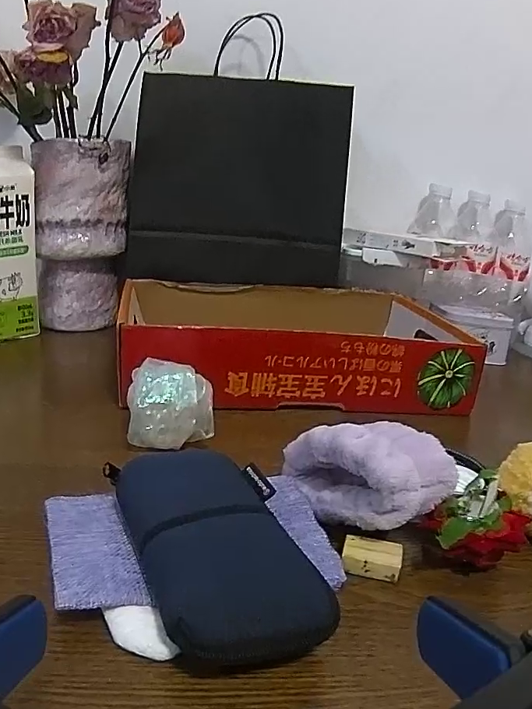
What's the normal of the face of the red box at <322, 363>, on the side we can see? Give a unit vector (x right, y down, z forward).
x=0.19, y=0.33, z=-0.92
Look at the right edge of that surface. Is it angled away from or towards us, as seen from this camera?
away from us
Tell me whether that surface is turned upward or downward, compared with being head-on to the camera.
downward
